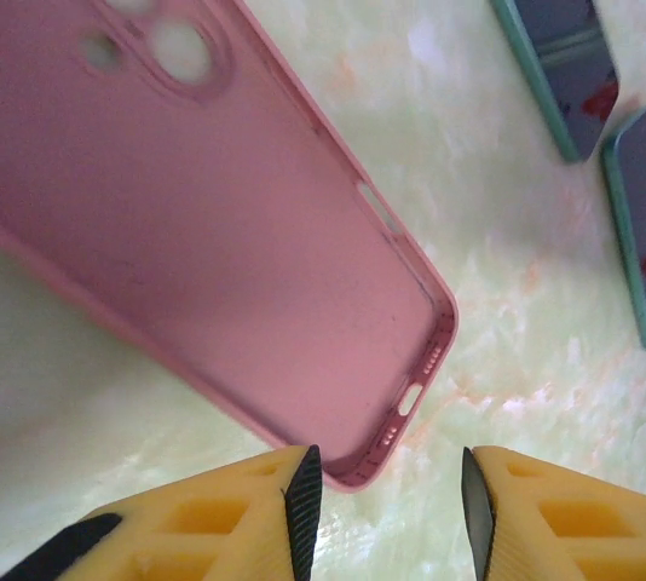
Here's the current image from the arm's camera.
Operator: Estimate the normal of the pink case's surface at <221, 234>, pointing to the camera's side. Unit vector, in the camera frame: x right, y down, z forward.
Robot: [0.57, 0.01, -0.82]
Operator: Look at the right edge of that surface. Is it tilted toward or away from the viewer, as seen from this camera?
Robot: away
